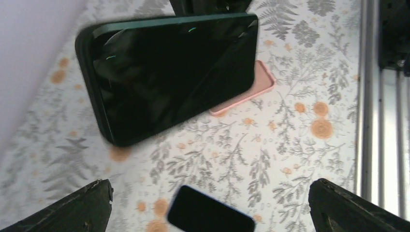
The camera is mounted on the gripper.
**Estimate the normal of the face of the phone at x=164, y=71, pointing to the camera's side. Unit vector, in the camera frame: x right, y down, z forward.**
x=0.72, y=0.30, z=-0.63

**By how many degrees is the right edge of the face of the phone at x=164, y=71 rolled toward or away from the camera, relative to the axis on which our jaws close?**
Away by 47°

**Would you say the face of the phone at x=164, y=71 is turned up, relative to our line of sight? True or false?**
False

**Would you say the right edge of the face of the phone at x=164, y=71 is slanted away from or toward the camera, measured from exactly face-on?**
Away

